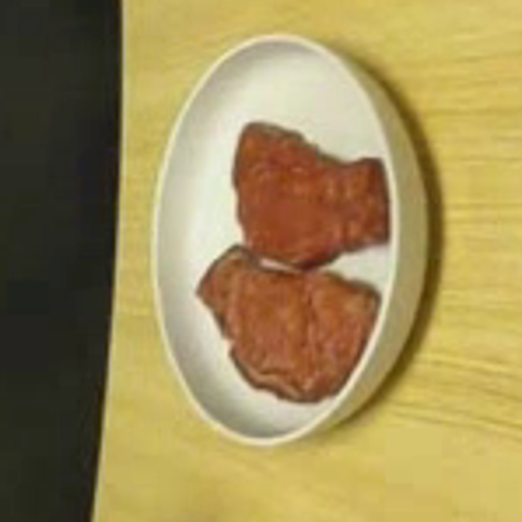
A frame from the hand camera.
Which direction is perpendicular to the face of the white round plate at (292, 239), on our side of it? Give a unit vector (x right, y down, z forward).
x=-0.81, y=-0.06, z=-0.59
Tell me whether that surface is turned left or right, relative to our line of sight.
left
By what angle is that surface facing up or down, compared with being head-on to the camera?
up by 6 degrees
